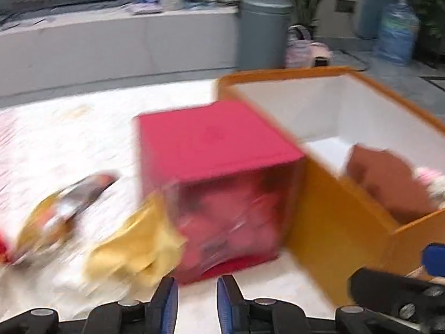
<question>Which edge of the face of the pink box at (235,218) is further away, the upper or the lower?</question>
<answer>lower</answer>
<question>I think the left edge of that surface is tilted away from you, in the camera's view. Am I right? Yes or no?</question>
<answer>no</answer>
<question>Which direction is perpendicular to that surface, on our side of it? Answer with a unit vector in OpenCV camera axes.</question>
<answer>[0.43, 0.42, -0.80]</answer>
